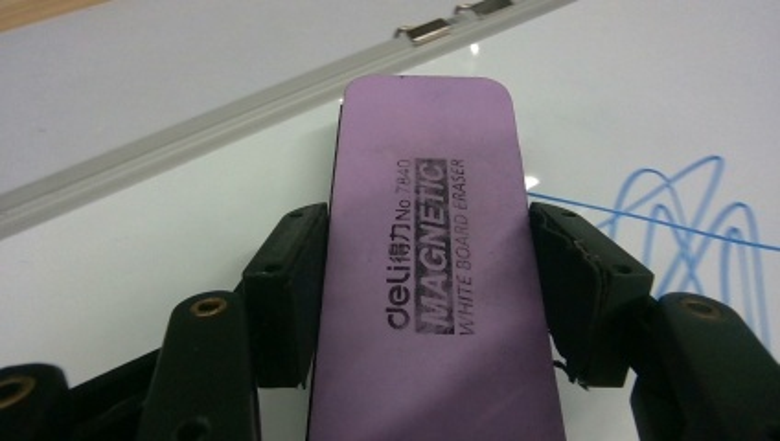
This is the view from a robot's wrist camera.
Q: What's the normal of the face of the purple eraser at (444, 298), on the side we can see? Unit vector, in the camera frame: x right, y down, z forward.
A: x=0.02, y=-0.42, z=-0.91
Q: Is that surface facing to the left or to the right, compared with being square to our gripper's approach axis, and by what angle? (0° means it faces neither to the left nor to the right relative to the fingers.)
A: to the right by 1 degree
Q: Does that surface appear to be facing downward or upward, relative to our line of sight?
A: upward
